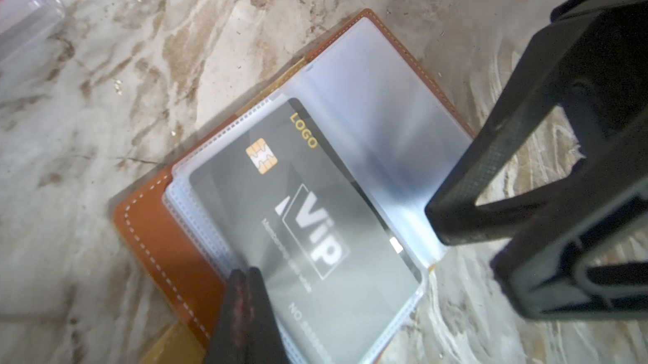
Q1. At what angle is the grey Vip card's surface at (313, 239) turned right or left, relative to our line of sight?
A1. 25° right.

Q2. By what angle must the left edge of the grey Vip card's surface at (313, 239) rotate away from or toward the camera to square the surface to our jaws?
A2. Turn it 11° away from the camera.

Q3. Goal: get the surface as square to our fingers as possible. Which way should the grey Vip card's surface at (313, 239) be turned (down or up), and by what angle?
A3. Turn it 41° down.

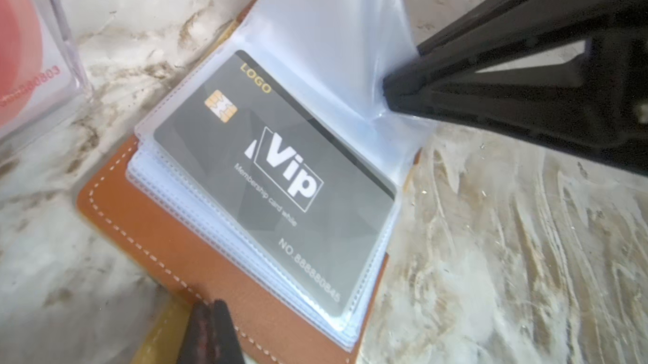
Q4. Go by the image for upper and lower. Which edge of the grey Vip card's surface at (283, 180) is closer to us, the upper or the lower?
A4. Lower.

